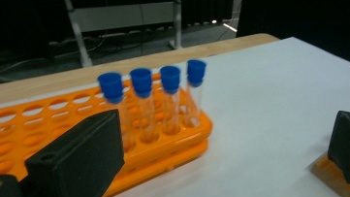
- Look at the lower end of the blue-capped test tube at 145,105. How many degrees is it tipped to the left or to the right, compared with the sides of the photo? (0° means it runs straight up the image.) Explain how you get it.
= Ends: lower 149,143; upper 140,68
Result: 7° right
